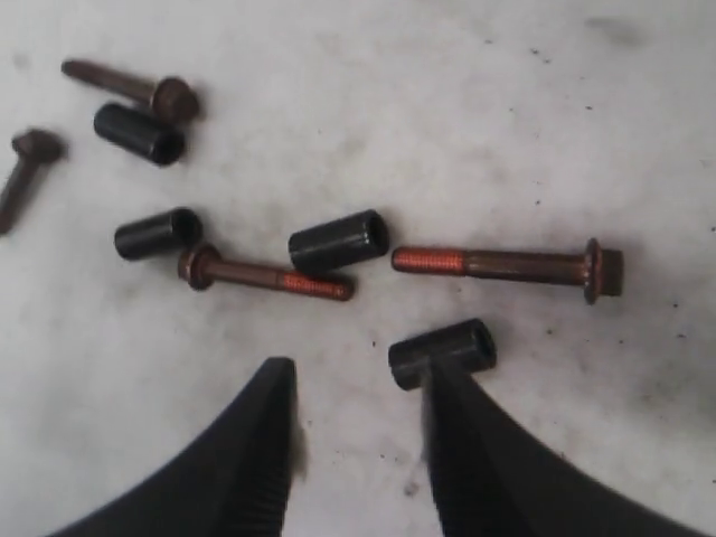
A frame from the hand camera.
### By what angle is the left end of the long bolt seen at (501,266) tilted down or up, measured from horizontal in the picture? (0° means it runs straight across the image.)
up by 3 degrees

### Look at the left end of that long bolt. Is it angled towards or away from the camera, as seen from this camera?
away

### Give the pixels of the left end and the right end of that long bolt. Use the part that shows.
(391,259) and (623,273)

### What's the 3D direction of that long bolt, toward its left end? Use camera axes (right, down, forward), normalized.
x=-0.88, y=-0.06, z=0.48

